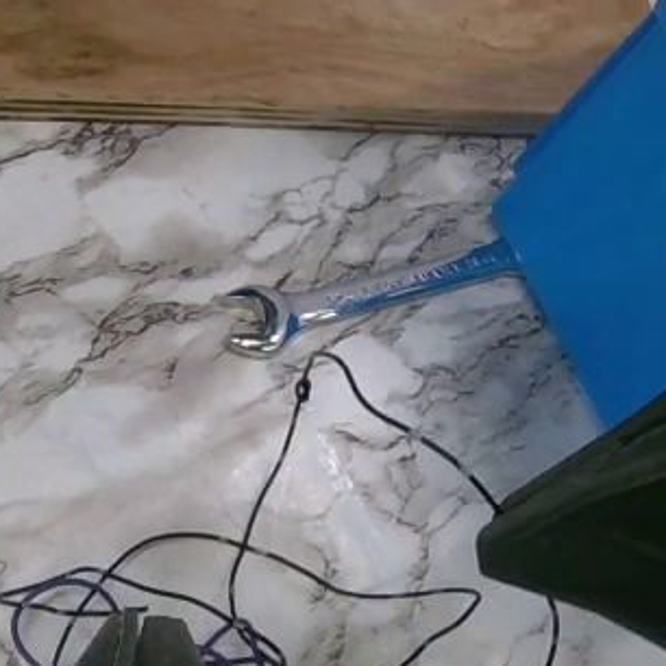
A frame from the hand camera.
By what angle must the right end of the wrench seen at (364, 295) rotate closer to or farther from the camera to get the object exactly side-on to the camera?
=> turn it 34 degrees closer to the camera
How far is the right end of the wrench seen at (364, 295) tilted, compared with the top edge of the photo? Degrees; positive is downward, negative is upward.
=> -15
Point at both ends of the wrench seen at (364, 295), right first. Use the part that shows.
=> (517, 255) and (222, 333)
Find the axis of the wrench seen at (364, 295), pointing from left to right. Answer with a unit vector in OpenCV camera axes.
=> x=0.83, y=-0.22, z=0.51
